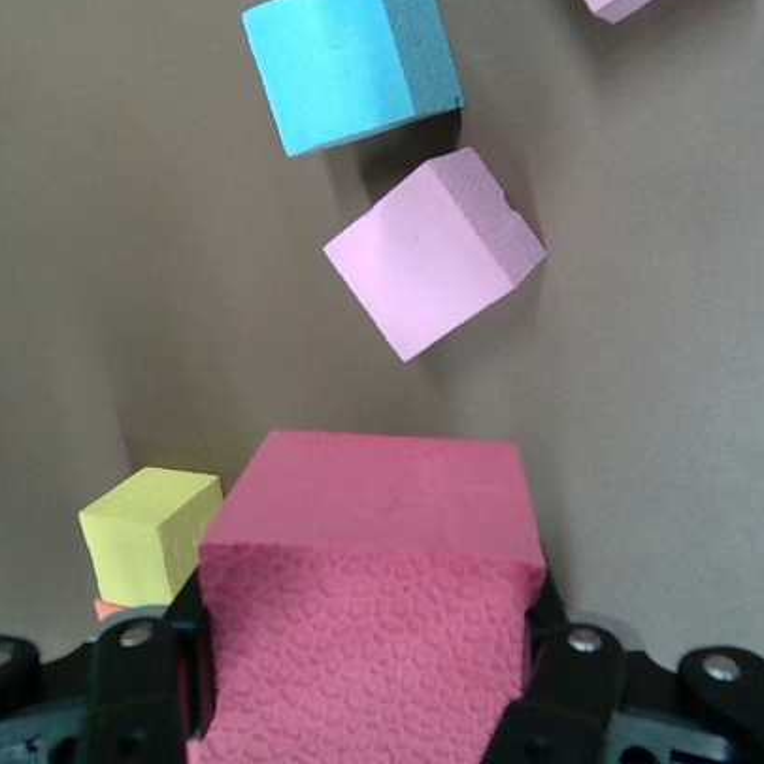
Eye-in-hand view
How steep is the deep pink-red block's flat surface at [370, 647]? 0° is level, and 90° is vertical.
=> 24 degrees
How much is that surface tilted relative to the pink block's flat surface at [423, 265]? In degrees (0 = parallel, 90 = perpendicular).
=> 24 degrees
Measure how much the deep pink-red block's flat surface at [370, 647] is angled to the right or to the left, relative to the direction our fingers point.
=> left by 1 degree
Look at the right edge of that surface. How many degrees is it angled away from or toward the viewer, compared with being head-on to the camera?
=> toward by 6 degrees
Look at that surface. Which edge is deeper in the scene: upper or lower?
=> lower
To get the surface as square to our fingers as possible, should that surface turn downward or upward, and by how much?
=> turn it up by 1 degree
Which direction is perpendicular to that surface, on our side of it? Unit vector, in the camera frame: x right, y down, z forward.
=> x=-0.08, y=0.19, z=-0.98
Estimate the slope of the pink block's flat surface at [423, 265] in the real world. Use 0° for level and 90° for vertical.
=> 0 degrees
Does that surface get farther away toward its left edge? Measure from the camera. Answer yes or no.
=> yes
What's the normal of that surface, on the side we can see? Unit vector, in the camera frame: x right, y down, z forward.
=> x=-0.41, y=0.38, z=-0.83
